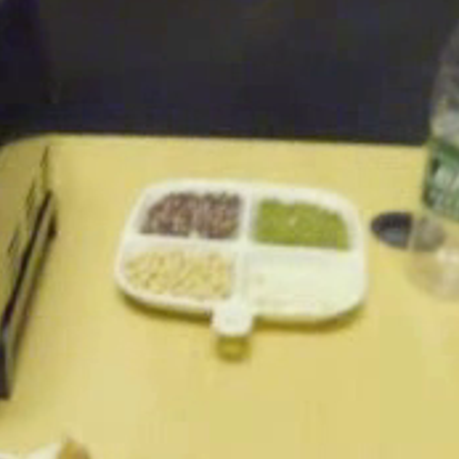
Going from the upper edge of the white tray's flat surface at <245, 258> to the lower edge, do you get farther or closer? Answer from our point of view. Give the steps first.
Normal (right, down, forward): x=0.05, y=-0.82, z=-0.57
Result: closer

